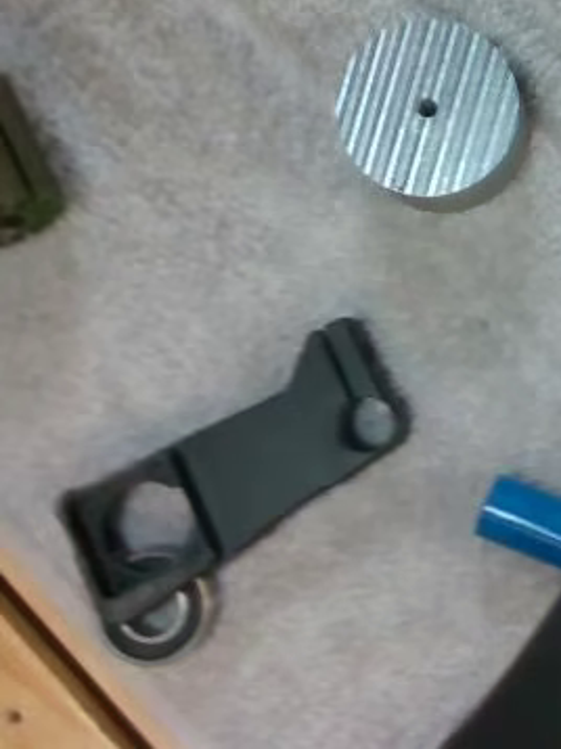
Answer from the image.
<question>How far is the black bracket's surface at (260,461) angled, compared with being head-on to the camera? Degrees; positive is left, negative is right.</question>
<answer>12</answer>
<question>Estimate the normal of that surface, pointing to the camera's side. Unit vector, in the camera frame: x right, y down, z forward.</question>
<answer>[-0.20, -0.05, -0.98]</answer>
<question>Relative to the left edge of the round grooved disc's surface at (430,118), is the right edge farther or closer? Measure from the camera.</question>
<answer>closer</answer>
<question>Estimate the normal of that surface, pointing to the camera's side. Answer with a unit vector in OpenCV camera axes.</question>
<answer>[-0.28, -0.02, -0.96]</answer>
